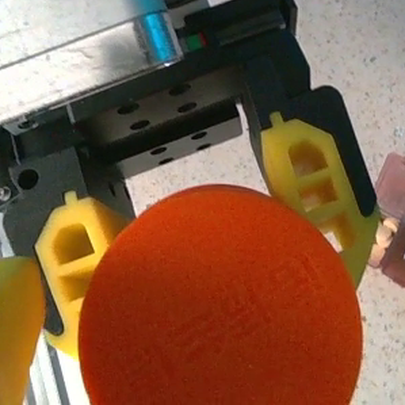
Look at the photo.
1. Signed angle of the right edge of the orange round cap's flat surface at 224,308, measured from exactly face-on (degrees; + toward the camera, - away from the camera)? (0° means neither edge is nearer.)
-2
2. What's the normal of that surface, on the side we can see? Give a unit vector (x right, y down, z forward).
[0.00, -0.10, -1.00]
